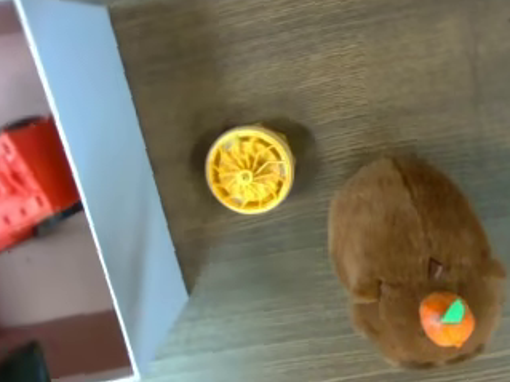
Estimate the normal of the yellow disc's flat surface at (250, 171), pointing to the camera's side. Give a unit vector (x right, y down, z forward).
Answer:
(-0.16, 0.23, -0.96)
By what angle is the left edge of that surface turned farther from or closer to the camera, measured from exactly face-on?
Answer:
Farther from the camera by 10 deg.
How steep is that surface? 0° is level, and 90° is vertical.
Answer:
1 deg.
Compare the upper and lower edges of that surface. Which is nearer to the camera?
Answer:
The upper edge.
